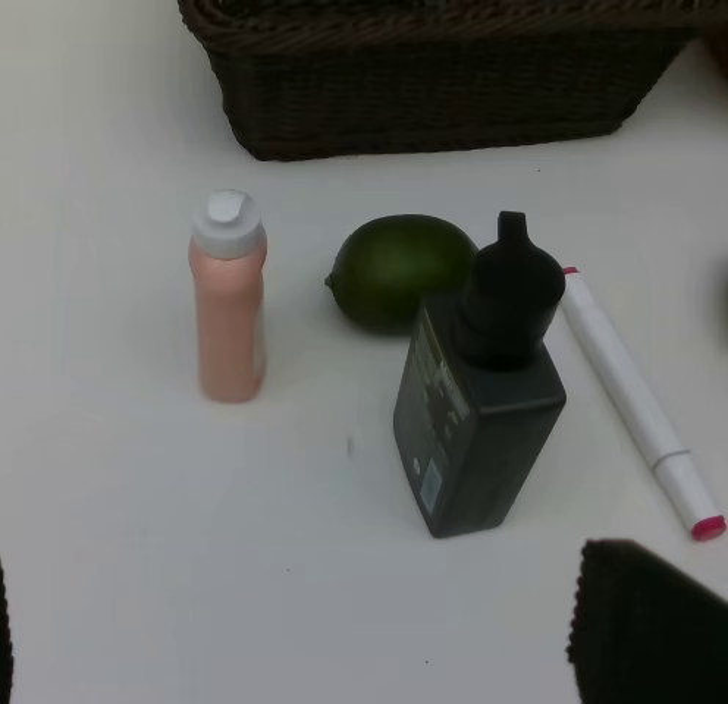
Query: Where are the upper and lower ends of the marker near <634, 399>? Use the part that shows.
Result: <558, 273> and <716, 536>
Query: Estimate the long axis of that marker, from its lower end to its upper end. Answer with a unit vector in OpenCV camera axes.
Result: [-0.30, -0.78, 0.55]
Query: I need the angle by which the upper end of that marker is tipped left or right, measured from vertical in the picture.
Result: 31° left
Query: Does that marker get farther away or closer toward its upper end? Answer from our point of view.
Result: Farther away
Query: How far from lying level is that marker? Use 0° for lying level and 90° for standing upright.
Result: 0°
